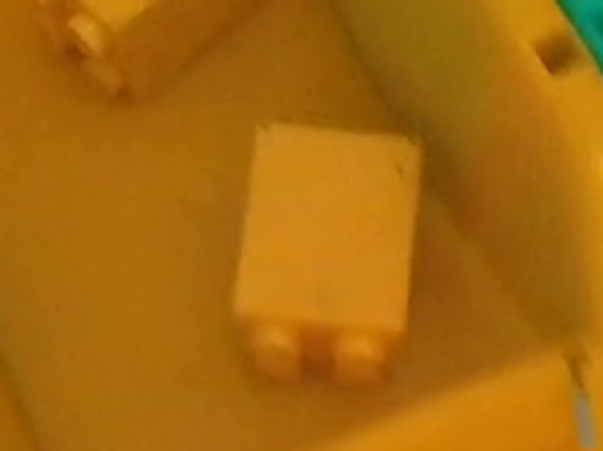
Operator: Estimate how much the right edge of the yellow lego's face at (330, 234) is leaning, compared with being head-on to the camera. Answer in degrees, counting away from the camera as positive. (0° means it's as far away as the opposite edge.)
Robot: -1
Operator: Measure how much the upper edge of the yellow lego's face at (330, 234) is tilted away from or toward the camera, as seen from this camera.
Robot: 19° away from the camera
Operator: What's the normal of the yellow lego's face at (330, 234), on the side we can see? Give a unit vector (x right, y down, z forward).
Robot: x=-0.04, y=-0.34, z=-0.94
